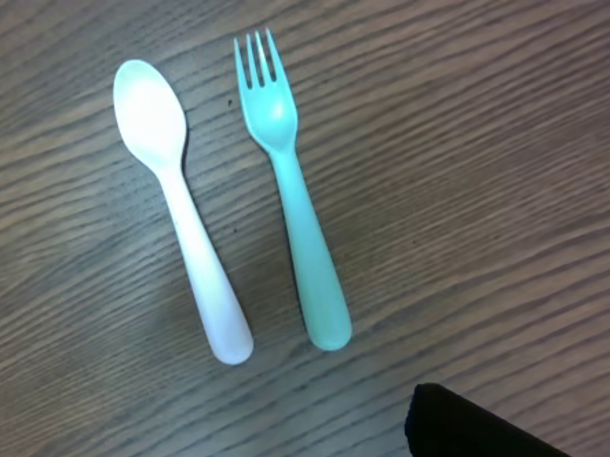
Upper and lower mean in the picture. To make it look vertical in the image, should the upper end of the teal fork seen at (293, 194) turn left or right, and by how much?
turn it right by 16°
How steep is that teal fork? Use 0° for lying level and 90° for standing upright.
1°
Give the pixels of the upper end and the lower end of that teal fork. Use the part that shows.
(247, 34) and (336, 349)
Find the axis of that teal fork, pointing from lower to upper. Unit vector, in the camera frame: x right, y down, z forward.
[-0.27, -0.96, -0.09]
